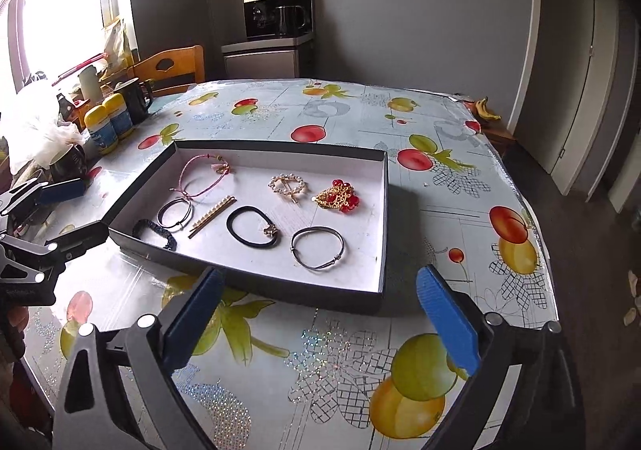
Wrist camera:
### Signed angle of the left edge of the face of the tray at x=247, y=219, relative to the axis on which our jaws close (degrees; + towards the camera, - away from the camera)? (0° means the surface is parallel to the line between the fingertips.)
-2

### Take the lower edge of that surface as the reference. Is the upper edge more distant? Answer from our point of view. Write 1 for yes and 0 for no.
1

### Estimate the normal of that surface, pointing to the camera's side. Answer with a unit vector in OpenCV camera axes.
[-0.03, -0.64, -0.77]

